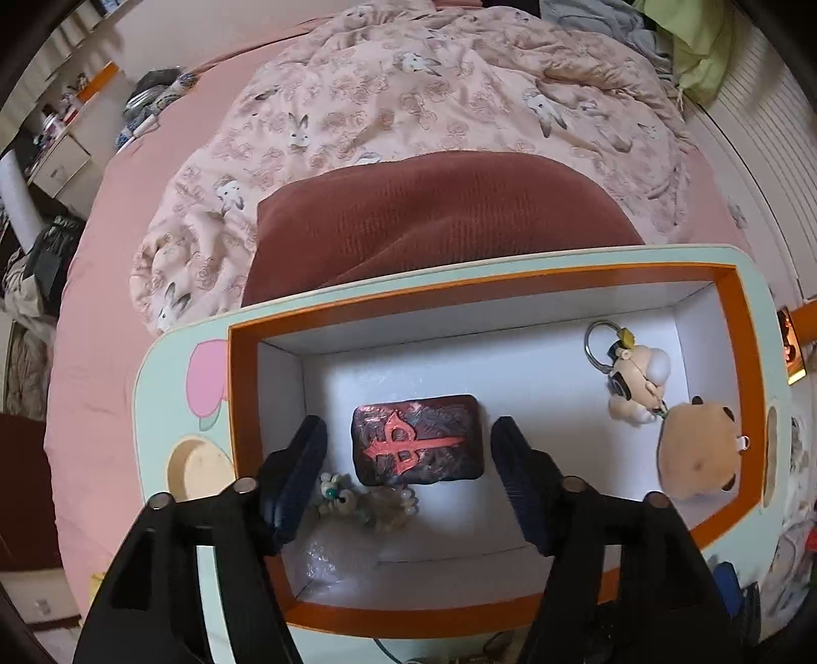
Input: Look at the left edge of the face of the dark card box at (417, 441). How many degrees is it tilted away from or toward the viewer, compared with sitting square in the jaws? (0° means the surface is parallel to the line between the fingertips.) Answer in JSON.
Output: {"direction": "away", "degrees": 7}
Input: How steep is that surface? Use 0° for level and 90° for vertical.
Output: 1 degree
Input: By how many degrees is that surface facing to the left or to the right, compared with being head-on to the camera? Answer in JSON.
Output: {"direction": "left", "degrees": 4}
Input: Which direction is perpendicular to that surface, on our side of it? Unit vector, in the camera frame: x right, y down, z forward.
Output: (-0.10, -0.25, -0.96)
